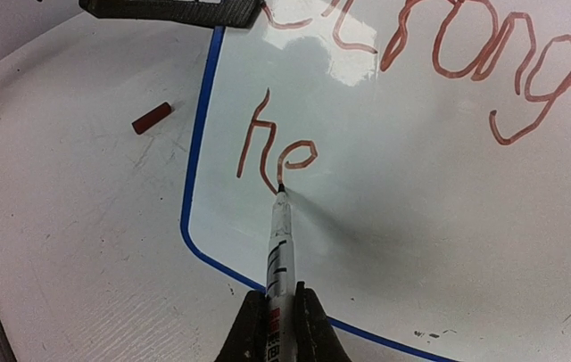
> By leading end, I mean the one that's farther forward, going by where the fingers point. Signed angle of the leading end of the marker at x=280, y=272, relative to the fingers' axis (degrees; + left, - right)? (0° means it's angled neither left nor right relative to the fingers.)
-1
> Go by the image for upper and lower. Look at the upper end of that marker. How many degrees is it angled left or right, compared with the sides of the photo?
1° right
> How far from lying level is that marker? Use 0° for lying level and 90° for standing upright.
29°
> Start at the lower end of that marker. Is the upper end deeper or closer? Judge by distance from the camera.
deeper
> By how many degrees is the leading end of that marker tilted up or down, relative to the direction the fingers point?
2° down
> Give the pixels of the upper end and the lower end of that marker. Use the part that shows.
x=281, y=184 and x=279, y=361
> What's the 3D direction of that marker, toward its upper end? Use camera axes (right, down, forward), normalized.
x=-0.01, y=-0.51, z=0.86
